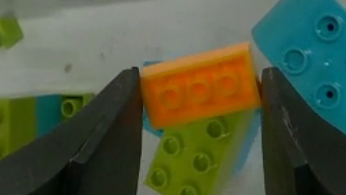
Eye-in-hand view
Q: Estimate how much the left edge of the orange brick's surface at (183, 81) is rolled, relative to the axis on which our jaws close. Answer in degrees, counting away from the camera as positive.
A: 0
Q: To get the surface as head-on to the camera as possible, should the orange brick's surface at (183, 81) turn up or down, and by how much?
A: Turn it 6° up.
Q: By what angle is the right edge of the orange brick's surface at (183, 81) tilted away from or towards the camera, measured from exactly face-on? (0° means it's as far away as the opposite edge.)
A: 5° towards the camera.
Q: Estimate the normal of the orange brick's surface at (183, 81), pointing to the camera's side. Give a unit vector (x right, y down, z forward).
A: (-0.10, 0.13, -0.99)
